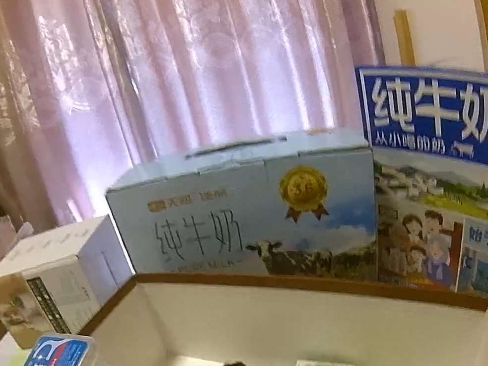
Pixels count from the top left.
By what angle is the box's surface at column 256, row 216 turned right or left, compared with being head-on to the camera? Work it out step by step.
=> Normal (right, down, forward): (-0.07, 0.31, -0.95)
Result: Left by 3°
